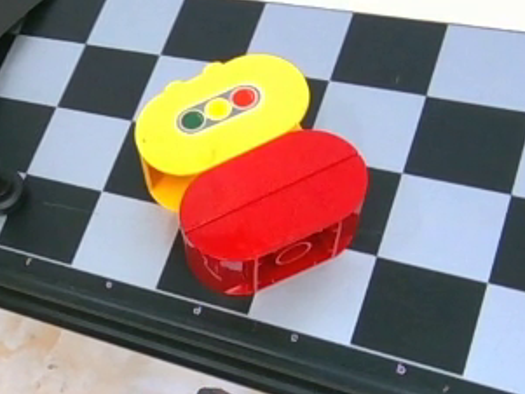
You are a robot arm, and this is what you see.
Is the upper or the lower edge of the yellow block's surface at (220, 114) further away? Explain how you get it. Normal (right, down, forward): x=0.02, y=-0.50, z=-0.87
Result: The upper edge.
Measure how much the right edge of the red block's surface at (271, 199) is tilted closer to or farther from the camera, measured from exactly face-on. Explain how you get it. Normal (right, down, forward): x=0.03, y=-0.42, z=-0.91
Result: Farther from the camera by 3°.
